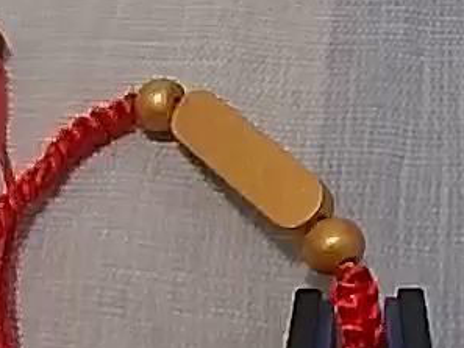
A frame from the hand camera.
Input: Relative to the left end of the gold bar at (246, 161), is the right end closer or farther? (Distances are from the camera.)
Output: closer
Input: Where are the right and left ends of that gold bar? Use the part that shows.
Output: (316, 220) and (176, 102)
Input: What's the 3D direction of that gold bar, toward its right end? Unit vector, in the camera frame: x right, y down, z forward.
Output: [0.65, 0.56, -0.51]
